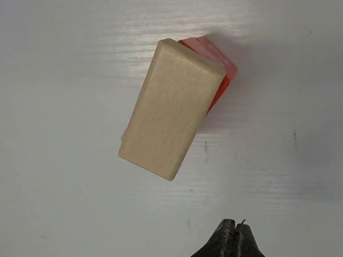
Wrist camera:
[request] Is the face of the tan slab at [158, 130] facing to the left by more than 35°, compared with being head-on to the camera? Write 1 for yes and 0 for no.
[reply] 0
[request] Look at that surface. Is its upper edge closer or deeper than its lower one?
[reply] closer
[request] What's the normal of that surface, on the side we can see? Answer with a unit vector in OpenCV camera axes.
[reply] (-0.24, 0.31, -0.92)
